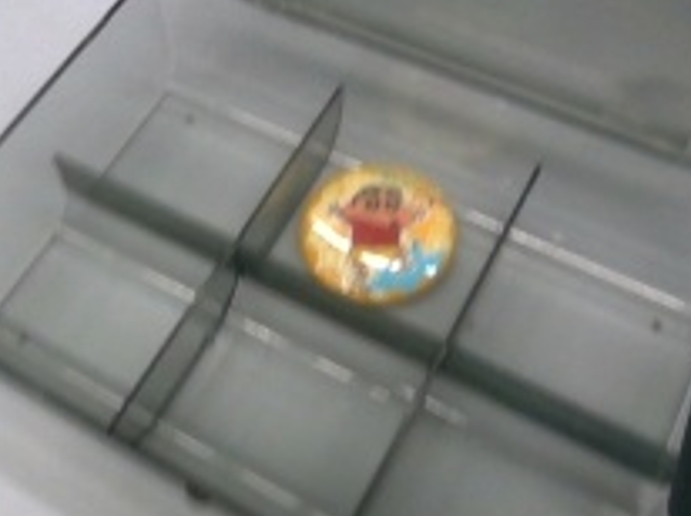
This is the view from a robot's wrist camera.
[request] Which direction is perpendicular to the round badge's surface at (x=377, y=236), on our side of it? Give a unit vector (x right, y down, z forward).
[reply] x=0.09, y=-0.44, z=-0.90
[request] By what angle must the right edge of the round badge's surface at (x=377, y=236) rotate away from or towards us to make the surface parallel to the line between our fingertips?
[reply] Turn it away from us by 3°
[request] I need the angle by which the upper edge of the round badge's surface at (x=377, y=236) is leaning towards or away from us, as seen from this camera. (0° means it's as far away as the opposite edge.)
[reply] Away from us by 28°
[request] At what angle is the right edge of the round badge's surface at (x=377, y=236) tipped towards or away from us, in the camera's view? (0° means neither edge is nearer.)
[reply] Away from us by 8°
